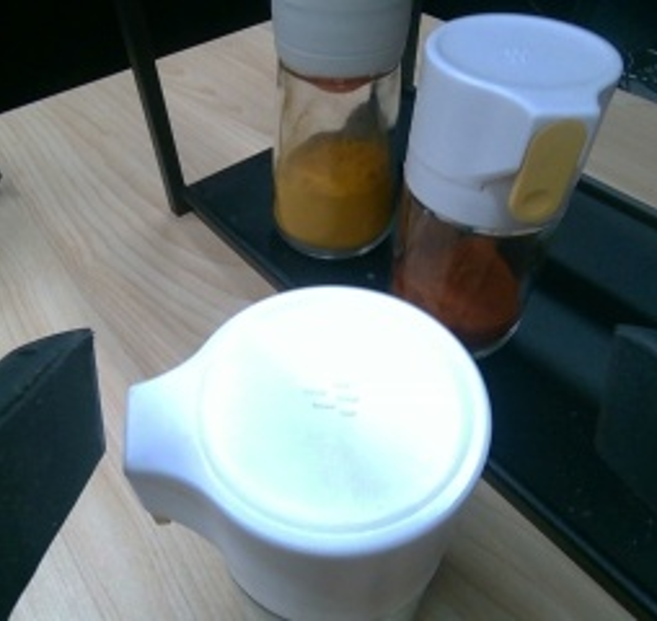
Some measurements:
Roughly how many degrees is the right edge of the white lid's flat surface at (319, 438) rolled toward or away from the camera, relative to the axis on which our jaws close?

toward by 2 deg

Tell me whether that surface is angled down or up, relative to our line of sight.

up

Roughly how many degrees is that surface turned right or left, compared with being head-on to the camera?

0 deg

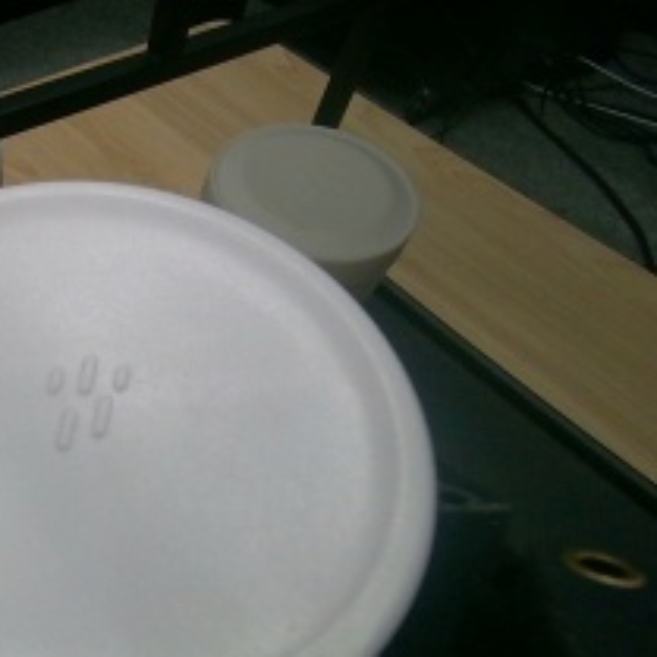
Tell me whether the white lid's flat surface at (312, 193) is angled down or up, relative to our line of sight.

up

